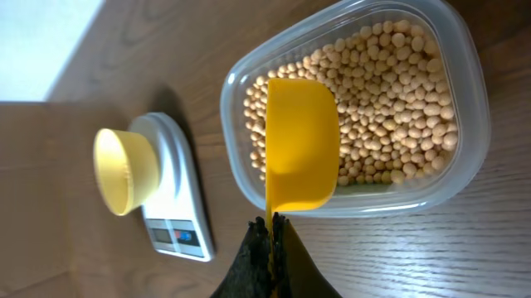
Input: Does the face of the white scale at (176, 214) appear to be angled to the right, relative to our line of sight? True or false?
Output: False
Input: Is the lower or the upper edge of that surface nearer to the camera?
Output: Upper
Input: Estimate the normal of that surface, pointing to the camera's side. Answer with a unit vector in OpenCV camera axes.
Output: (-0.61, 0.24, -0.75)
